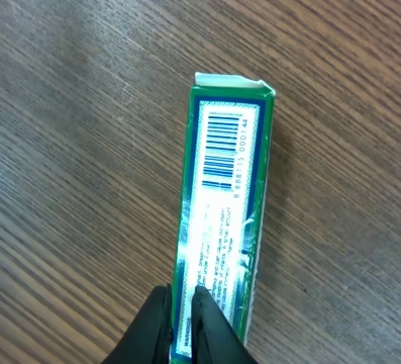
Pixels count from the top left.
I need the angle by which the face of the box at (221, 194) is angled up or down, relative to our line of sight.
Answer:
Down by 5°.
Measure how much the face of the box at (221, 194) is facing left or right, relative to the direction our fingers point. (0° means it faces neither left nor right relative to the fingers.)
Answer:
Left by 6°.
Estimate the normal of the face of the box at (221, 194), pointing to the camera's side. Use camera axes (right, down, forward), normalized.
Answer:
[-0.04, 0.04, -1.00]
